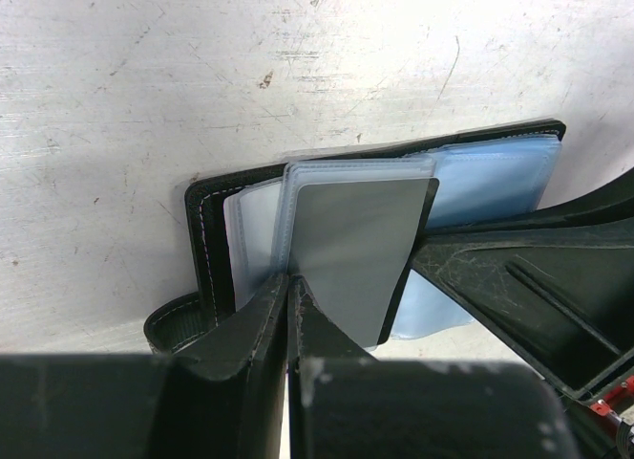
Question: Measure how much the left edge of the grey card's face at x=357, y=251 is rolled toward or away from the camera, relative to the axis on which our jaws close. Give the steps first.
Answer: Normal (right, down, forward): x=0.40, y=0.52, z=-0.76
Line between the fingertips: x=1.00, y=0.01, z=0.02
Result: Toward the camera by 23°

